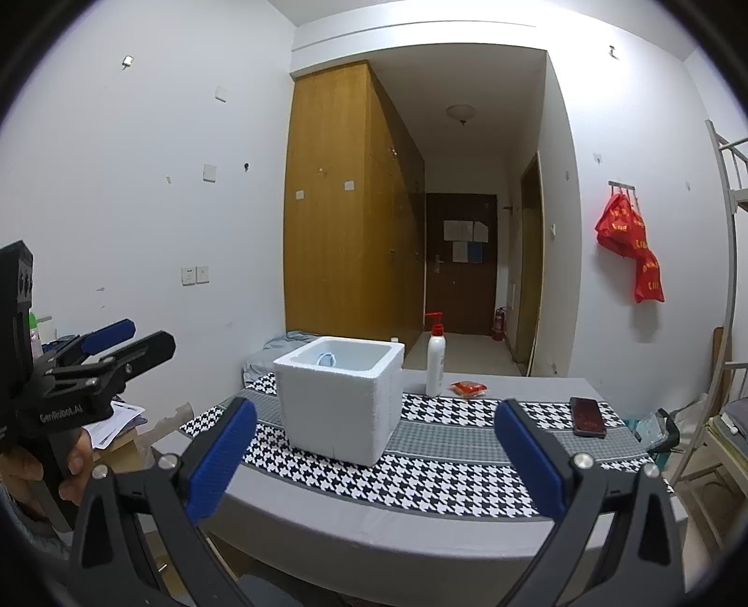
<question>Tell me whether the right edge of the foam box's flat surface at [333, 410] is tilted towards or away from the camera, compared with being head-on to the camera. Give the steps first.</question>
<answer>Normal (right, down, forward): (-0.30, 0.13, -0.94)
Result: towards the camera</answer>
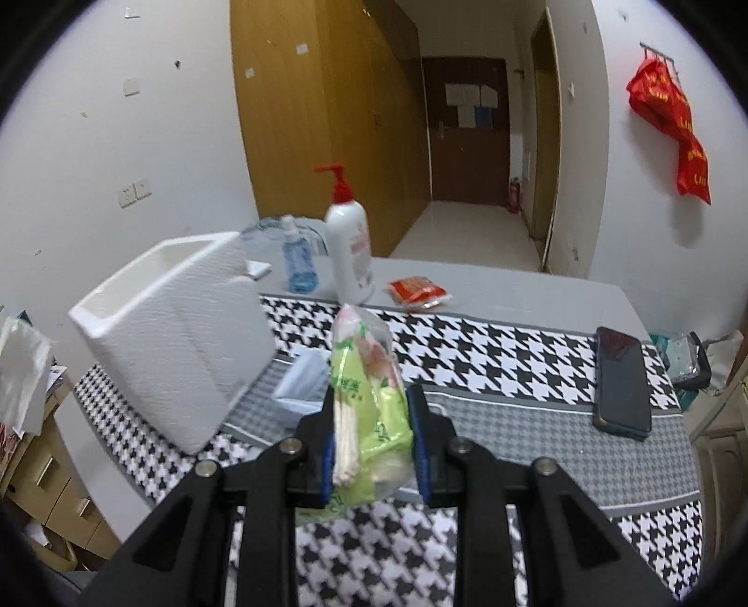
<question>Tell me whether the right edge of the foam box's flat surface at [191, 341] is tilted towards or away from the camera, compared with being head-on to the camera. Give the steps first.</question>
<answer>Normal (right, down, forward): (0.93, 0.12, -0.34)
Result: away from the camera</answer>
